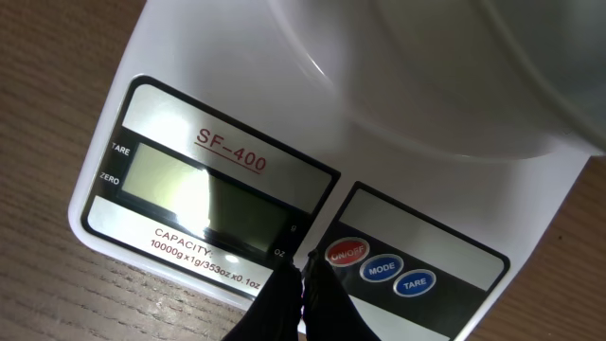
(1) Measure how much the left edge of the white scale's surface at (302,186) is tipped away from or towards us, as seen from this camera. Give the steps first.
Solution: Normal (right, down, forward): (0.06, 0.25, -0.97)
Result: towards by 3 degrees
